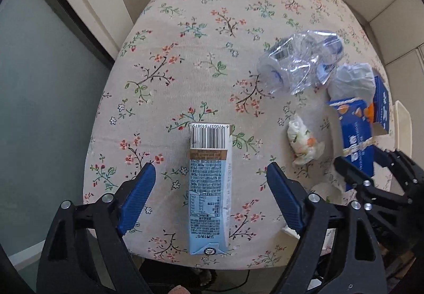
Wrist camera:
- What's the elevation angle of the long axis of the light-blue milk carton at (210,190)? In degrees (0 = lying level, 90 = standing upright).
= 1°
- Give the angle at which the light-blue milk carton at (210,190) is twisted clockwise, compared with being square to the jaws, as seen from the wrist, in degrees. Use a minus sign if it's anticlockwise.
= 2
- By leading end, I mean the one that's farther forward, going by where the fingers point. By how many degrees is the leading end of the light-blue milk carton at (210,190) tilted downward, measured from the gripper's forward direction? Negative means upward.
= -67
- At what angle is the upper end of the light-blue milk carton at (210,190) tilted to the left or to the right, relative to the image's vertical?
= 3° right
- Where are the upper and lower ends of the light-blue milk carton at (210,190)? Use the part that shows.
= (213,123) and (207,256)
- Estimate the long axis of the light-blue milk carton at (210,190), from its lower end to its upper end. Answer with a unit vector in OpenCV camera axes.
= [0.04, -1.00, 0.00]
